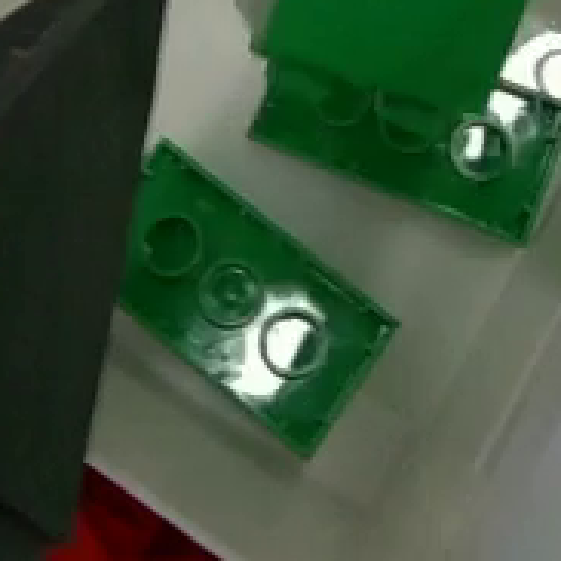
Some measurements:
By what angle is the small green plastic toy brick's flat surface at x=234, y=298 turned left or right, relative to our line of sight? 5 deg left
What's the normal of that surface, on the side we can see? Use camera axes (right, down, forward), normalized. x=-0.05, y=-0.03, z=-1.00
